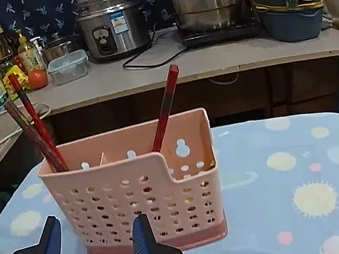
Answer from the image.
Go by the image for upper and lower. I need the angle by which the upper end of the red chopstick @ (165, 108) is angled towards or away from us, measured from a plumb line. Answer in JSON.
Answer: {"direction": "towards", "degrees": 4}
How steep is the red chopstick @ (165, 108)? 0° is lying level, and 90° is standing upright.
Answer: 63°
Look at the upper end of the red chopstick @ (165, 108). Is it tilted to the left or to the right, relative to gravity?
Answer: right
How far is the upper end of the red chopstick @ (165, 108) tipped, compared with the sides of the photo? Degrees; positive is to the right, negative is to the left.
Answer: 13
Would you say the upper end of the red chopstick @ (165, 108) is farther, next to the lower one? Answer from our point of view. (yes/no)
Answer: no
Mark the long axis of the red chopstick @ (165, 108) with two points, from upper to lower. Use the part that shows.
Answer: (175, 64) and (155, 152)
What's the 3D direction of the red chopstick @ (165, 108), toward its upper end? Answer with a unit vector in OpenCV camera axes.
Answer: x=0.22, y=-0.85, z=-0.48
